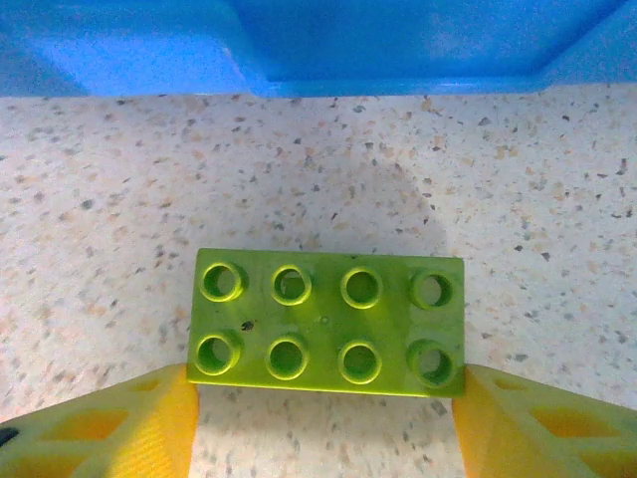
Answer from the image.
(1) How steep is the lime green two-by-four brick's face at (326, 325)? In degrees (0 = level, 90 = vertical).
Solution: 4°
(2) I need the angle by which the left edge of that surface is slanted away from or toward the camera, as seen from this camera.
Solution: 1° away from the camera
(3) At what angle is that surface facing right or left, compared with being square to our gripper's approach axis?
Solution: 2° left
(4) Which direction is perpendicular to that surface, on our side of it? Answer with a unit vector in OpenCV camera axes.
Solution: [-0.04, -0.17, -0.98]
